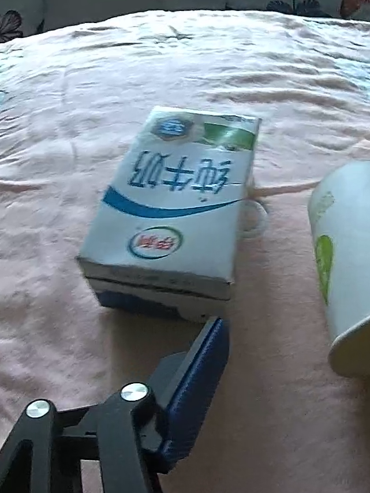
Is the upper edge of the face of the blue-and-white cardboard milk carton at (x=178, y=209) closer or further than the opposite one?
Further
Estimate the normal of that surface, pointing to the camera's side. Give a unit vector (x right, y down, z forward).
x=-0.10, y=-0.60, z=-0.80
